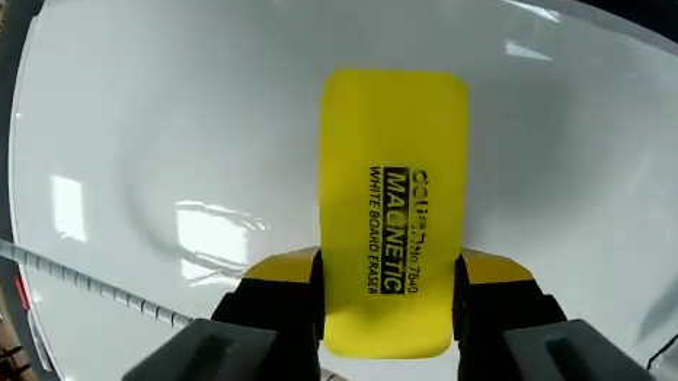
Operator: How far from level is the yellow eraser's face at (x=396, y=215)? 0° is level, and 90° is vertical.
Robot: 6 degrees
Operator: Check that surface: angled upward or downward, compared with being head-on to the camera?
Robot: down
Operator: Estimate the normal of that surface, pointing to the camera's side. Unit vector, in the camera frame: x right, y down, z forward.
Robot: (-0.12, 0.17, -0.98)
